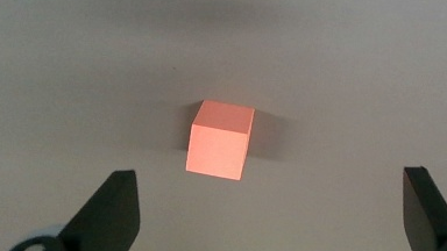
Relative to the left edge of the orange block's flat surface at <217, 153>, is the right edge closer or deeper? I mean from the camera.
Closer.
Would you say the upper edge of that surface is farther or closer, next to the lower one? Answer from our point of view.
Closer.
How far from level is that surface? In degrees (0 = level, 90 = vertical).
2°.
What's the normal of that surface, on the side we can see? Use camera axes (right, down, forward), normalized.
(-0.19, 0.48, -0.86)
